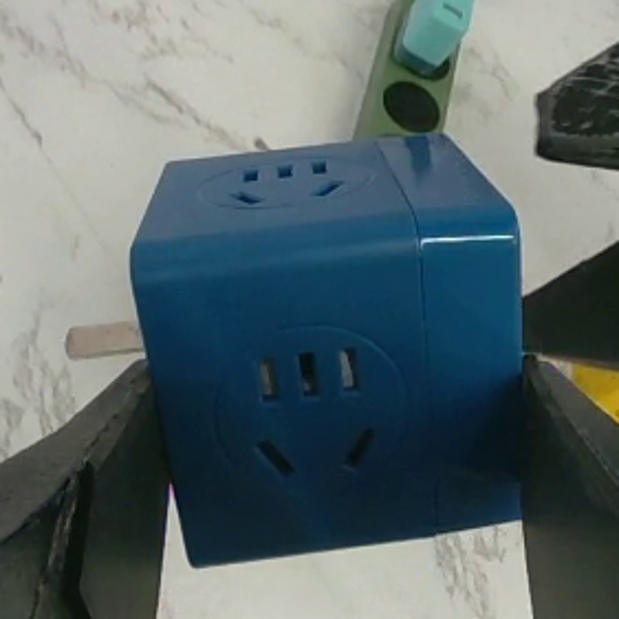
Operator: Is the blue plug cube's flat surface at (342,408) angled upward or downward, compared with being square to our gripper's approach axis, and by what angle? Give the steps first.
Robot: Normal (right, down, forward): (0.05, 0.36, -0.93)
Fingers: (0.03, -0.79, 0.61)
Result: 31° upward.
